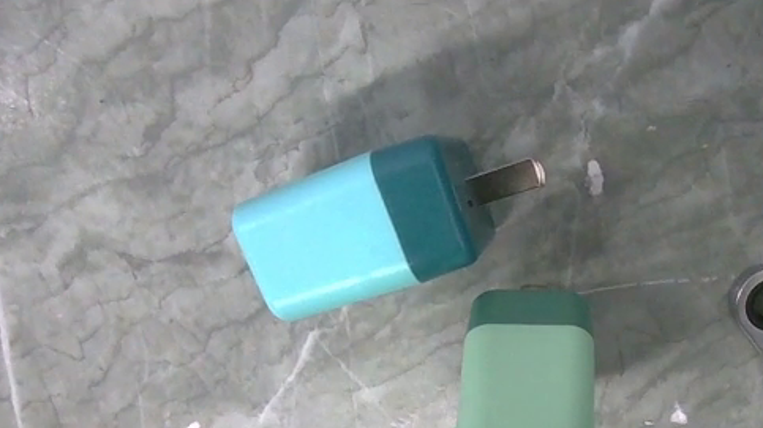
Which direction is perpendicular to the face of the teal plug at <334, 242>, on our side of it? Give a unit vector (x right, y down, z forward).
[-0.33, 0.12, -0.94]
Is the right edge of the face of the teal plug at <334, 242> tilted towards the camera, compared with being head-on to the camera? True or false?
True.
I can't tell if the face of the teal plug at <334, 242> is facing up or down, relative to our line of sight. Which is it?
Down.
